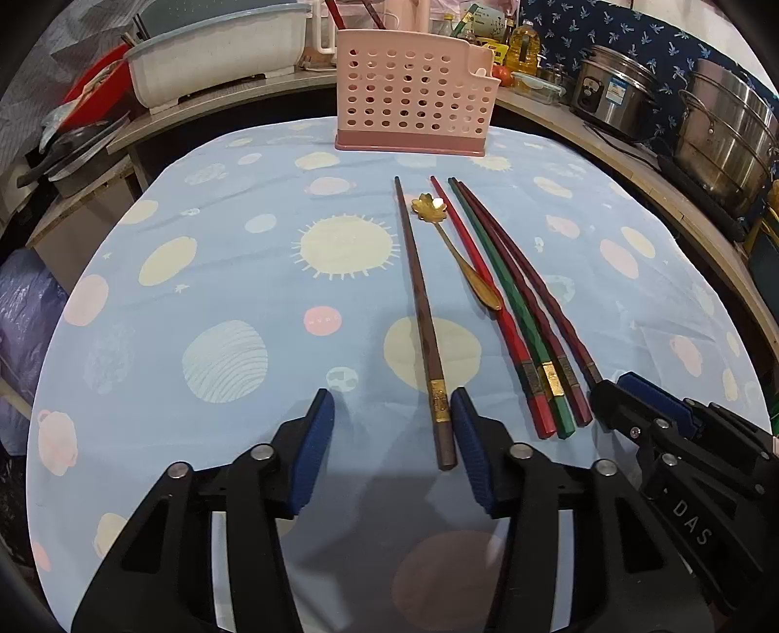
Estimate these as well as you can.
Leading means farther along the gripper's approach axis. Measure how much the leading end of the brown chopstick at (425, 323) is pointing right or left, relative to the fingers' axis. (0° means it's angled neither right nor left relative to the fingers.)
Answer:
5 degrees left
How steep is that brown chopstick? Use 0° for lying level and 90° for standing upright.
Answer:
1 degree
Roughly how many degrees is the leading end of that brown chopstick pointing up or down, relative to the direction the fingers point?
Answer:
36 degrees up
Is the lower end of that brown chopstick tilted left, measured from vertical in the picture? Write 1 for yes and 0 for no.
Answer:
0
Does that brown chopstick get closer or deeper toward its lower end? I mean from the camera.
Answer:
Closer
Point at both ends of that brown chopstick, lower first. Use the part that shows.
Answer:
(448, 470) and (396, 177)
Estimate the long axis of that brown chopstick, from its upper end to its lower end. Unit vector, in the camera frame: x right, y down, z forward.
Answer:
(0.07, 0.78, -0.62)
